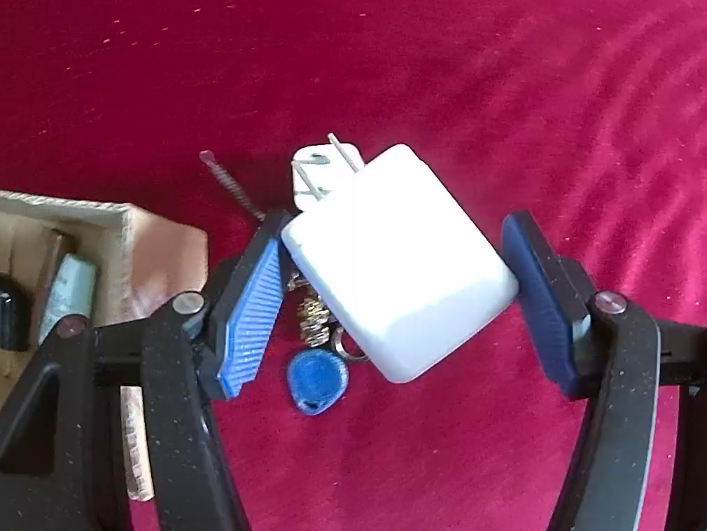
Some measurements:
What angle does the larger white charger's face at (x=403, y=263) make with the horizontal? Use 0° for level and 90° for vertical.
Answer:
2 degrees
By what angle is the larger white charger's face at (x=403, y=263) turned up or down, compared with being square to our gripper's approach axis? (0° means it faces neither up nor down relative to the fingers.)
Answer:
37 degrees up
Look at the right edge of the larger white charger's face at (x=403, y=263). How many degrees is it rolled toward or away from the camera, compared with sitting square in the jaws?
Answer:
2 degrees away
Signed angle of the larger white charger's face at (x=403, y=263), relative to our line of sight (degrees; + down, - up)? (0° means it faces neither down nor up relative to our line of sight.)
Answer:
-1
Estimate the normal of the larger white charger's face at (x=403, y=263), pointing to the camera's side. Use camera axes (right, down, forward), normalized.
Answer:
x=-0.07, y=-0.01, z=-1.00
